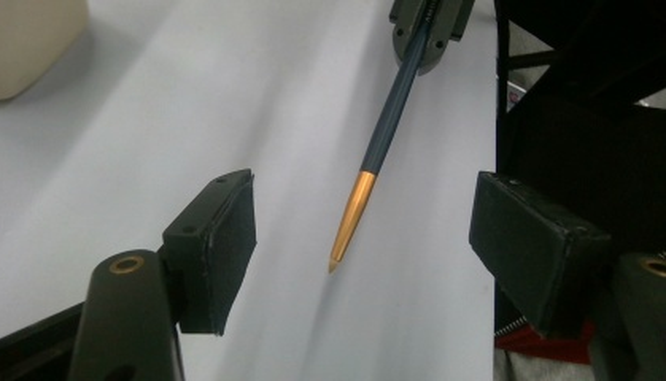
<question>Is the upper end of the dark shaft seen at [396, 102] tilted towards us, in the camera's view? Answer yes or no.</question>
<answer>no</answer>
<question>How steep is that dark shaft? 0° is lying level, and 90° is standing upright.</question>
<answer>17°</answer>
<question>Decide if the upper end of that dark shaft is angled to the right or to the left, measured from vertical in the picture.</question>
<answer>to the right</answer>
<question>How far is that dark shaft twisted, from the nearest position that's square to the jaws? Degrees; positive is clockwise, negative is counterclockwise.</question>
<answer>24</answer>
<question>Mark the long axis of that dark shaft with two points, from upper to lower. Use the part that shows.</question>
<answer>[427, 22] and [368, 173]</answer>
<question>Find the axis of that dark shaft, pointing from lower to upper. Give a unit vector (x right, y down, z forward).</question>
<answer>x=0.37, y=-0.91, z=0.16</answer>
